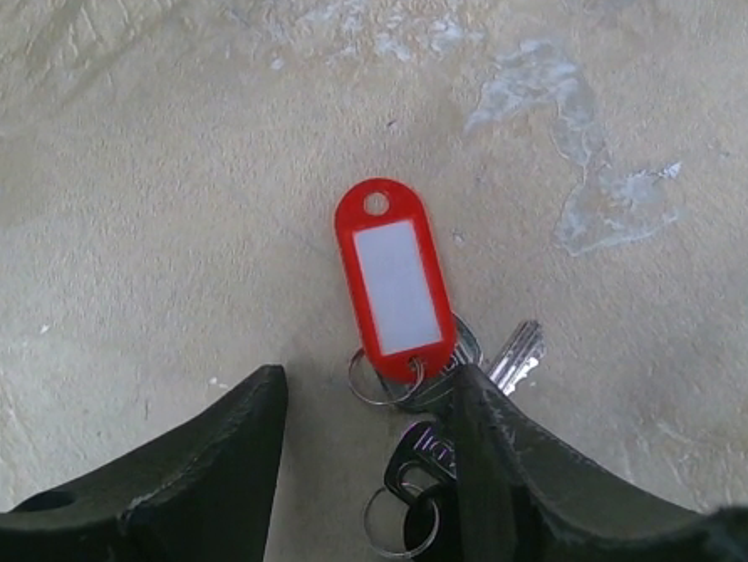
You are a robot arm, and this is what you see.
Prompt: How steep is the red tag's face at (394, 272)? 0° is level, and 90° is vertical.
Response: 6°

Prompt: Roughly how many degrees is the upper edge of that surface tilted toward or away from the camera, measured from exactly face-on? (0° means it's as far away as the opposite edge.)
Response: 10° away

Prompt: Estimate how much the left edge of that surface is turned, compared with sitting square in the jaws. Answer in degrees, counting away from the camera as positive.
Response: -4

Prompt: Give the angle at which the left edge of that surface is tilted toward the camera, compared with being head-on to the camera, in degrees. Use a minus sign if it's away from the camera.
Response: 4

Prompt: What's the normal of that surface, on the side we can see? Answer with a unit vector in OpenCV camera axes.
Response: x=0.03, y=-0.16, z=-0.99

